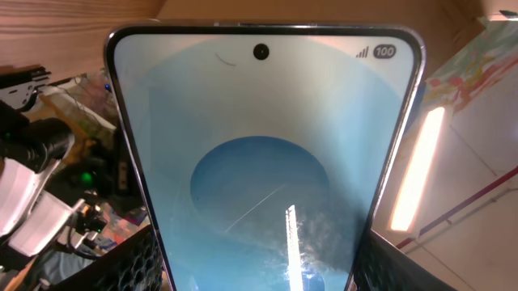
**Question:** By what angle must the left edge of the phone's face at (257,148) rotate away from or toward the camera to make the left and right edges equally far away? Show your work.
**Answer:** Normal (right, down, forward): [-0.03, 0.48, -0.87]
Result: turn it toward the camera by 2°

